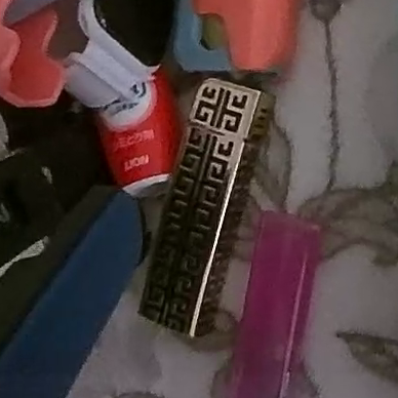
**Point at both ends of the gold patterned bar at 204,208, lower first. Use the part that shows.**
172,333 and 241,83

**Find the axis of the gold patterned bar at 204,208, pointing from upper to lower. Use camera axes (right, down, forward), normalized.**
[-0.28, 0.94, 0.19]

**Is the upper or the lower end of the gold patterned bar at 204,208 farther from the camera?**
lower

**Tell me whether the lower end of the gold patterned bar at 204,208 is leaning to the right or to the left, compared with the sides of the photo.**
left

